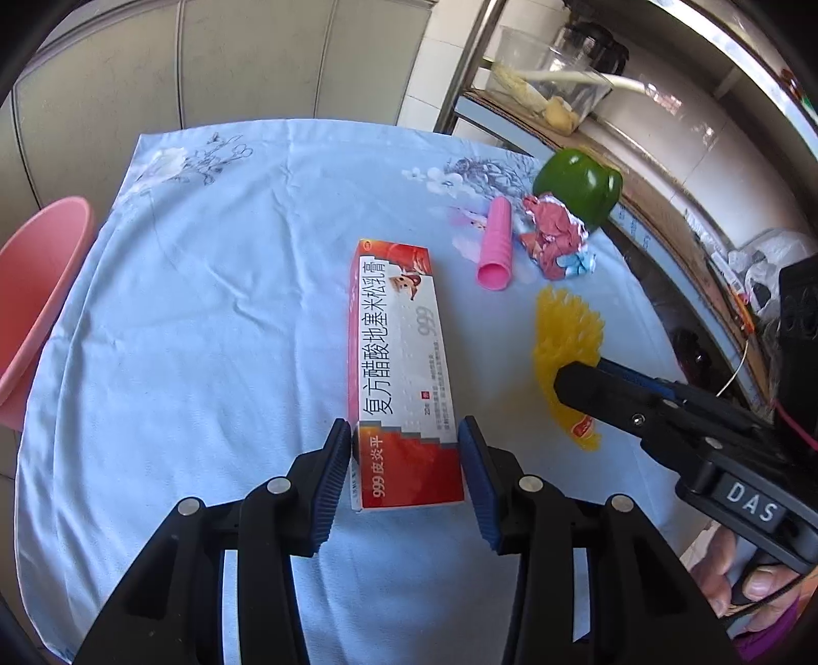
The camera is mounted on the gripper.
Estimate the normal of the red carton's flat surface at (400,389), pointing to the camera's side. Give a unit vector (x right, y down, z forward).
[0.21, -0.55, -0.81]
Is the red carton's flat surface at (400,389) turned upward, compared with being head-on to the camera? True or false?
True.
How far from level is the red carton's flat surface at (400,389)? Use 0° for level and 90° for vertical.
3 deg.
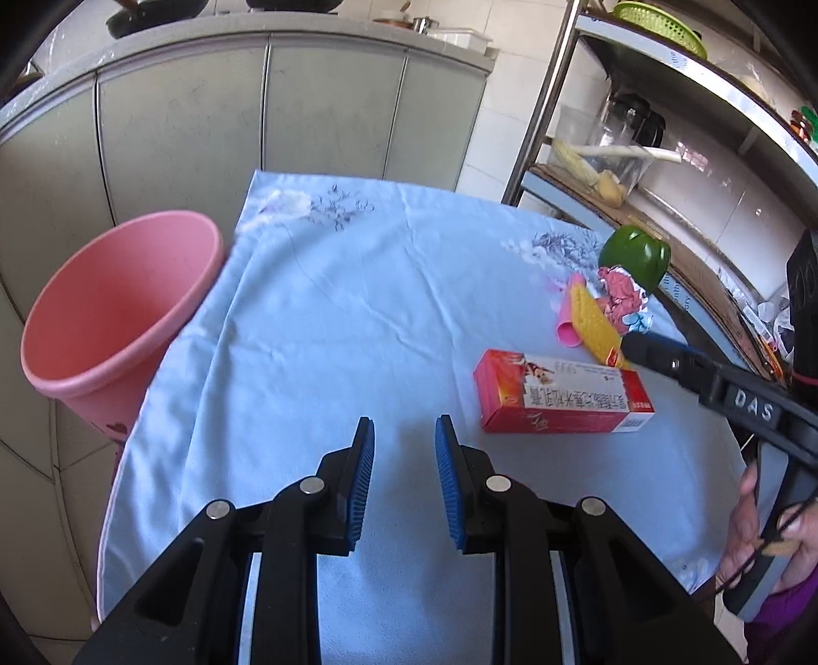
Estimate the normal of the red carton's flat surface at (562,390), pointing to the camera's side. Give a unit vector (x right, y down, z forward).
[0.20, -0.69, -0.69]
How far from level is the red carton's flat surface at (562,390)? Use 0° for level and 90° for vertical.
1 deg.
